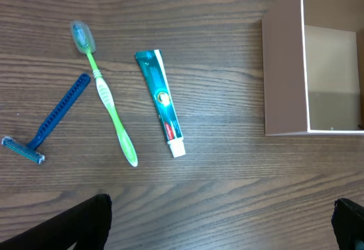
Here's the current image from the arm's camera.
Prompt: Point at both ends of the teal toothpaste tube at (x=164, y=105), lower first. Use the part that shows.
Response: (x=180, y=156) and (x=147, y=50)

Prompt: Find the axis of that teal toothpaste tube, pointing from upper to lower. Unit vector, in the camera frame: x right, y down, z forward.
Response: (0.29, 0.95, -0.13)

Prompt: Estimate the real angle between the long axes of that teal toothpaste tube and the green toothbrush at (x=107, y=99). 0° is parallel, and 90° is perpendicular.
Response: 7°

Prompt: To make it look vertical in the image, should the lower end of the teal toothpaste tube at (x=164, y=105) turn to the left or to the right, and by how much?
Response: turn it 17° left

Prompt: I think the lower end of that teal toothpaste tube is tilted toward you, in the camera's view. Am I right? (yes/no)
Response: yes

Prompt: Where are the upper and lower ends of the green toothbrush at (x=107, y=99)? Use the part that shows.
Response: (x=75, y=20) and (x=135, y=167)

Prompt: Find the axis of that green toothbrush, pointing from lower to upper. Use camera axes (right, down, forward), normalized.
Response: (-0.37, -0.93, 0.04)

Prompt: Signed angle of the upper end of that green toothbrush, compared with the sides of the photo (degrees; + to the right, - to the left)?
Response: -22

